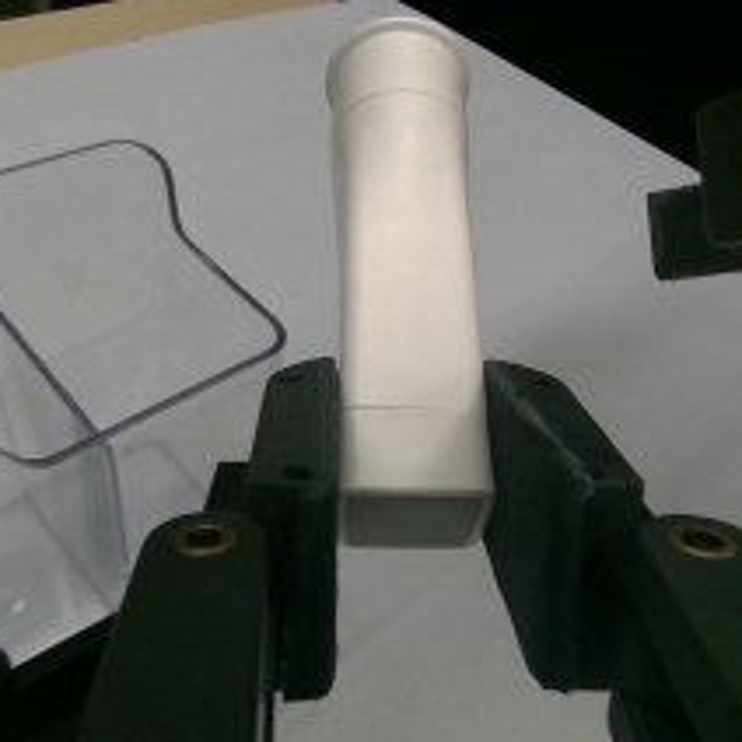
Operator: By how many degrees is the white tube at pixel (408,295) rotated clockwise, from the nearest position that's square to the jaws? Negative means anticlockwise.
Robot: -1
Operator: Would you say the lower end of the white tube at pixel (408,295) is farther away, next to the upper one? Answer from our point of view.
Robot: no
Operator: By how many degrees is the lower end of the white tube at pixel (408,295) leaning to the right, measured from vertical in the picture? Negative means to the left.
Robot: 3
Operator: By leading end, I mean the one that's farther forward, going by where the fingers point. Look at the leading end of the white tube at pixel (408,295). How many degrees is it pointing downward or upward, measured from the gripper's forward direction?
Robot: up by 47 degrees
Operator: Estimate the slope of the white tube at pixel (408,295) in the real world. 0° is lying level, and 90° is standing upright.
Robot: 15 degrees
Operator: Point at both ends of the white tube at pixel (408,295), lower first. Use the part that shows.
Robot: (421,545) and (394,18)
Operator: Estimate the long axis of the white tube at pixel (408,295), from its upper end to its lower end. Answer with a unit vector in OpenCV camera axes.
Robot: (0.02, 0.88, -0.48)
